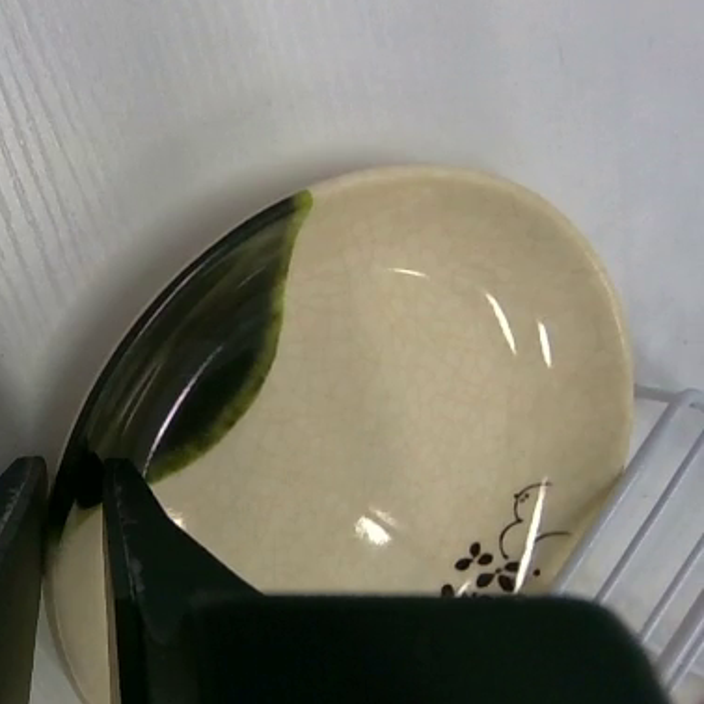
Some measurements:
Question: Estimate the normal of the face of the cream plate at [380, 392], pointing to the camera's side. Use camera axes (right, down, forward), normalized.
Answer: (0.58, 0.25, -0.78)

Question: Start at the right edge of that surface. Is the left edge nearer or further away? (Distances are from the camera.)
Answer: Nearer.

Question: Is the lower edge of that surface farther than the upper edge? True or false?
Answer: True.

